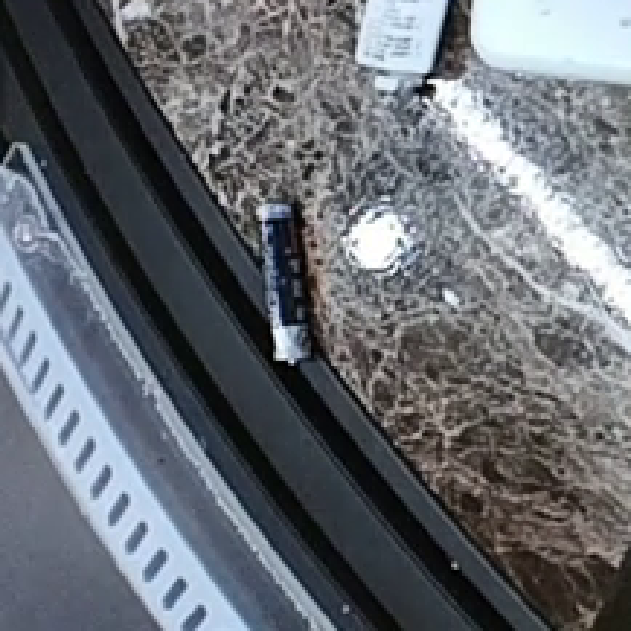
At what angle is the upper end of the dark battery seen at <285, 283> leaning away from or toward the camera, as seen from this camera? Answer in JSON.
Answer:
{"direction": "away", "degrees": 2}
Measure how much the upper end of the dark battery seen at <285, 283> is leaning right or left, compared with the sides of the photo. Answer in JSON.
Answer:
{"direction": "left", "degrees": 6}
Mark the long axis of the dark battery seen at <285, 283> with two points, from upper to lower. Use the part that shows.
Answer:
<277, 204> and <294, 362>
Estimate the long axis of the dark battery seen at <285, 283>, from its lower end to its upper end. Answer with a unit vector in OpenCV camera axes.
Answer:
(-0.11, -0.99, 0.00)
